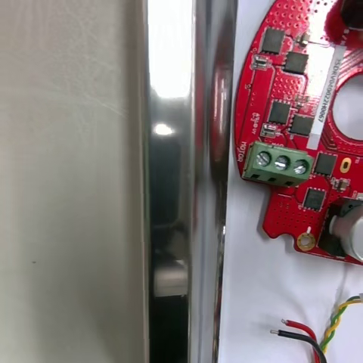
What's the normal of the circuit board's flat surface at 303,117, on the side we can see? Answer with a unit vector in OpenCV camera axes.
[0.06, 0.02, -1.00]
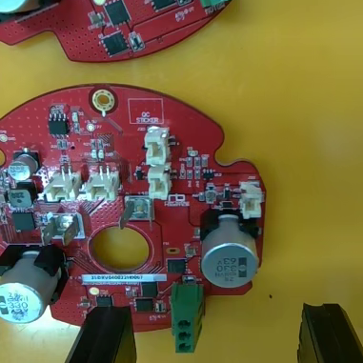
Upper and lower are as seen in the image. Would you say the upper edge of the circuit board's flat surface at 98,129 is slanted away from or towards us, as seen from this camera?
towards
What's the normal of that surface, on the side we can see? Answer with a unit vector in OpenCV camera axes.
[-0.01, 0.45, -0.89]
